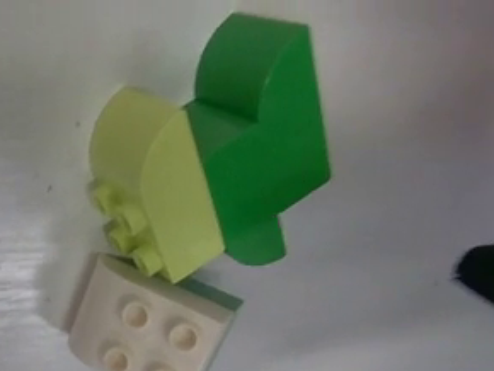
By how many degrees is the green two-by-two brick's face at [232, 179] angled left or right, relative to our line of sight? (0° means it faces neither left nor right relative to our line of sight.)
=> Right by 38 deg
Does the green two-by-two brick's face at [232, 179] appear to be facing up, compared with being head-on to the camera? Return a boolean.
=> False
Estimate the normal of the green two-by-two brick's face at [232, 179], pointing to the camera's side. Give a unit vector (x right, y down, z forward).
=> x=0.60, y=0.31, z=-0.74
